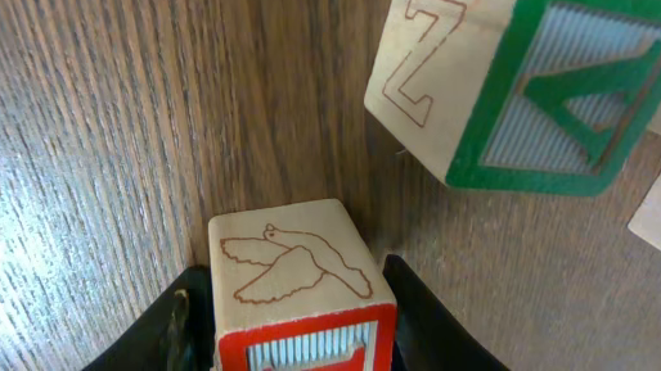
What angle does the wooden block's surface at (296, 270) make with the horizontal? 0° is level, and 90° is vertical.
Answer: 87°
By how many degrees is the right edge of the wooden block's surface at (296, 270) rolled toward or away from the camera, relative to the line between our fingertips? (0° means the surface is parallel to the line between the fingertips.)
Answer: Toward the camera by 1°
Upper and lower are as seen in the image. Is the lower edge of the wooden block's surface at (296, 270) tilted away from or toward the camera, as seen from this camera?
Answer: Toward the camera
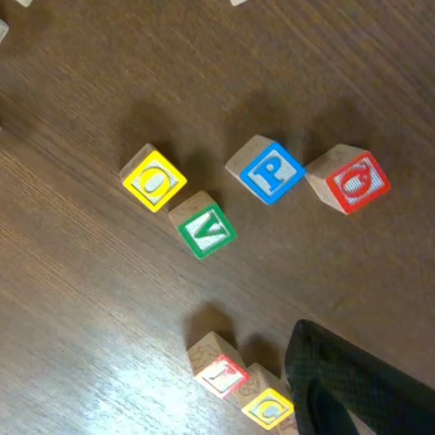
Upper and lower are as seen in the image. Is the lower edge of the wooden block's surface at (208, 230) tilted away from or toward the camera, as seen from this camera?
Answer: Away from the camera
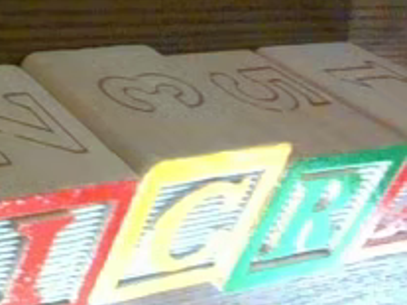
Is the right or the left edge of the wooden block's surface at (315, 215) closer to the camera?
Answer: The left edge
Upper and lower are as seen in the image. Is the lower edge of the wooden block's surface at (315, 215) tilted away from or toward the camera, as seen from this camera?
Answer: Away from the camera
